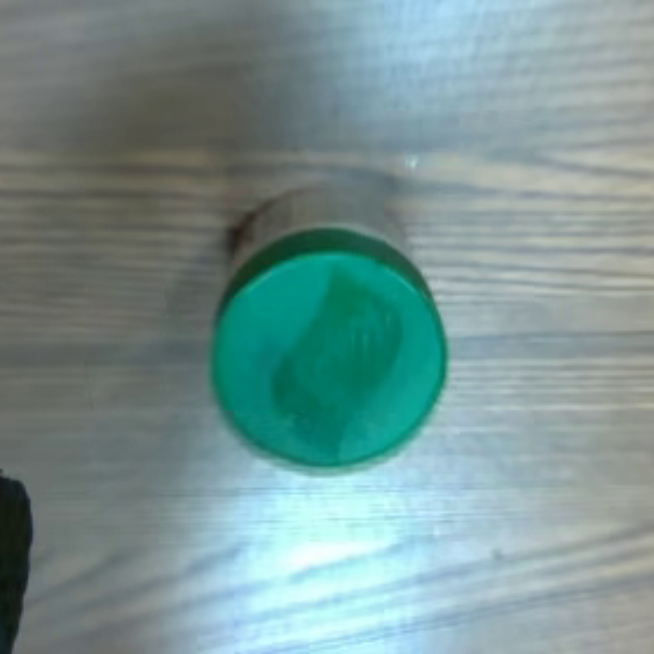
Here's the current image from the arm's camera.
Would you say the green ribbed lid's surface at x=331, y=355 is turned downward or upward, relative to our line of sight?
Down.
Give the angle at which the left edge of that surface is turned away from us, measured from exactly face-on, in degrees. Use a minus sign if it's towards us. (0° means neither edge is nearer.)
-2
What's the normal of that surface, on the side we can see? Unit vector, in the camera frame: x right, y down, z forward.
x=0.03, y=0.35, z=-0.93
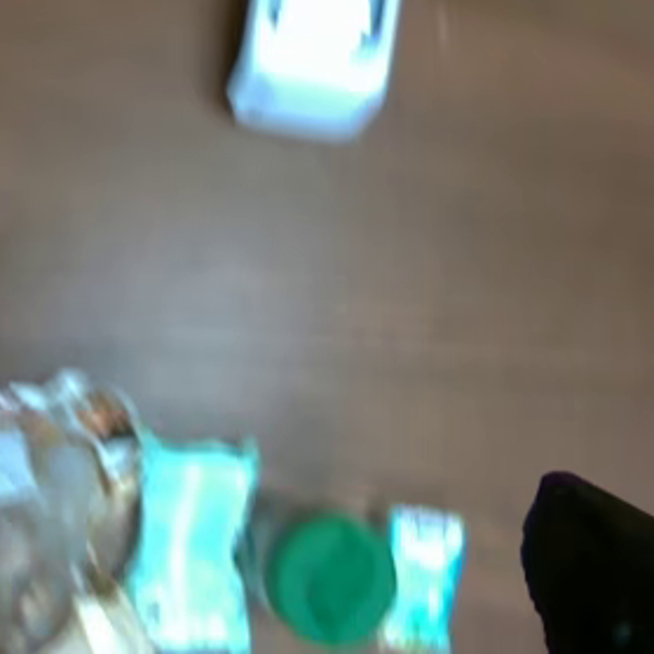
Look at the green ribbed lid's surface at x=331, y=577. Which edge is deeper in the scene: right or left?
Right.
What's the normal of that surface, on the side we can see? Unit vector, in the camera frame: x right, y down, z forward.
x=0.30, y=-0.14, z=-0.94
